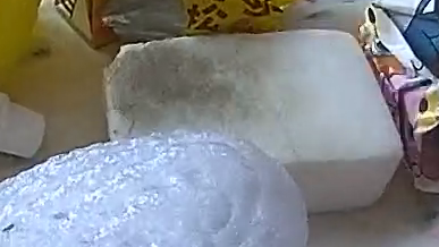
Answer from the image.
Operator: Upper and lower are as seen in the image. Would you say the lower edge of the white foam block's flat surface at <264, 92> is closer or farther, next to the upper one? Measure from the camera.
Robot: Closer.
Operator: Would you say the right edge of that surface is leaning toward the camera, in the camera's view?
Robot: Nope.
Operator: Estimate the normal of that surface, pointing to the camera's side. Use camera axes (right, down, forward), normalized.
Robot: x=0.07, y=-0.59, z=-0.80
